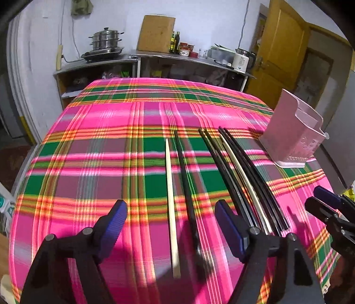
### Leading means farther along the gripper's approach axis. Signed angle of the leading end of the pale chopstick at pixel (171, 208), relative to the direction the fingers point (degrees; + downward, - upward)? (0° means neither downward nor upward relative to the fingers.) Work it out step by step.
Ends: upper (166, 138); lower (176, 278)
Axis, lower to upper (right, down, forward): (-0.09, -0.72, 0.69)
Fingers: (-0.05, -0.19, 0.98)
Result: -35

